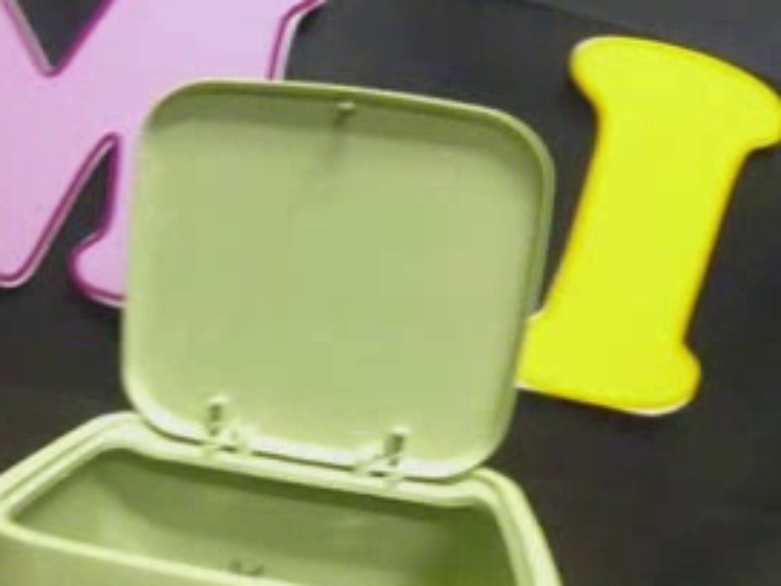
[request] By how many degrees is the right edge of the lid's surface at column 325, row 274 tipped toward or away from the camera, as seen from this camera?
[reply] toward the camera by 6 degrees
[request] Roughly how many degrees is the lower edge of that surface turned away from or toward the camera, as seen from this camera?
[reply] away from the camera by 7 degrees
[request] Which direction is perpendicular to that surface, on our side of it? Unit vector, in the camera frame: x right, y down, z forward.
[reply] (-0.04, 0.14, -0.99)
